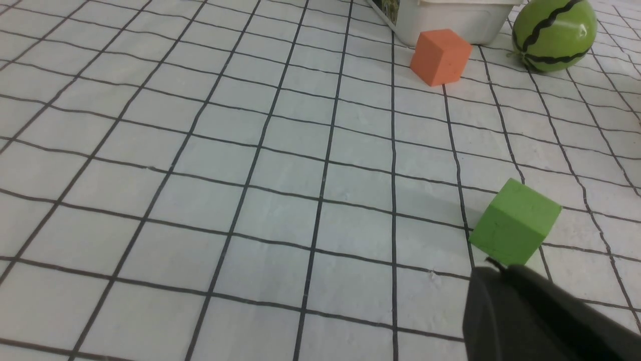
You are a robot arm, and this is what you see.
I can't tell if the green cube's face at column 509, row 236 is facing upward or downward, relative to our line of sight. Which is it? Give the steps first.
Normal (right, down, forward): x=-0.59, y=0.46, z=-0.66
Result: Downward.

